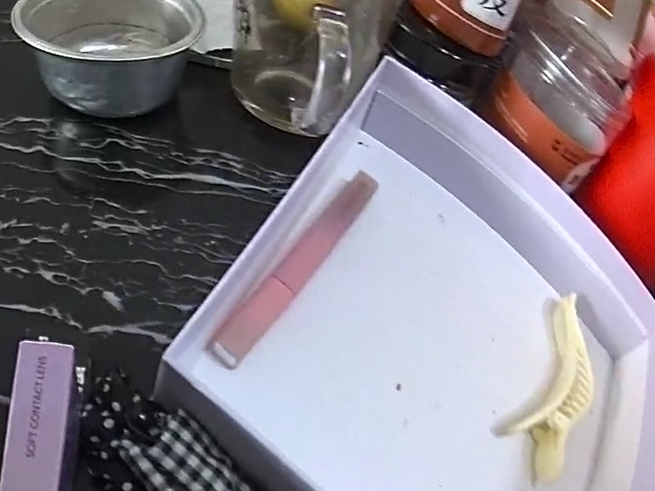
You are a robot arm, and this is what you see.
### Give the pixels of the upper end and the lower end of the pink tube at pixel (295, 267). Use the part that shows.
(368, 175) and (218, 357)

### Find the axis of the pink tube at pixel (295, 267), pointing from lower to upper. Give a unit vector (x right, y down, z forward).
x=0.46, y=-0.55, z=0.70

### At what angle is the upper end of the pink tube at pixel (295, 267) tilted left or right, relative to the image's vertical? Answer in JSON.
{"direction": "right", "degrees": 39}

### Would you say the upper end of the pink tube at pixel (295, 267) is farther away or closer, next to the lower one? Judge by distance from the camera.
farther away

